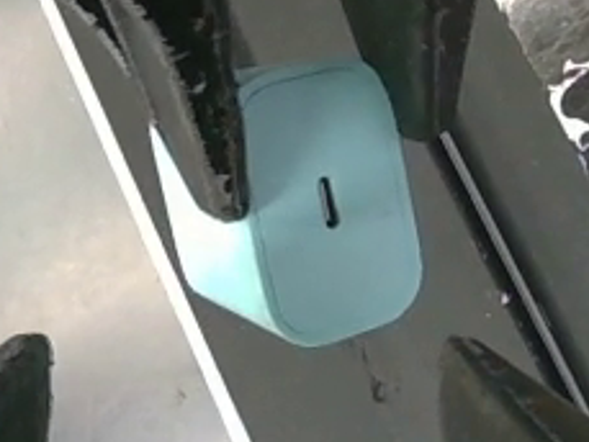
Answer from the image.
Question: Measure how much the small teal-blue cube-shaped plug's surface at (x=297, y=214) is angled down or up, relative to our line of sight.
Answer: down by 6°

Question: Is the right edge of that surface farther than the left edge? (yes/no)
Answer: yes

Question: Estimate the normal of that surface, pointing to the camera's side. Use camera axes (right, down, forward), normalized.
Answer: x=0.33, y=0.11, z=-0.94

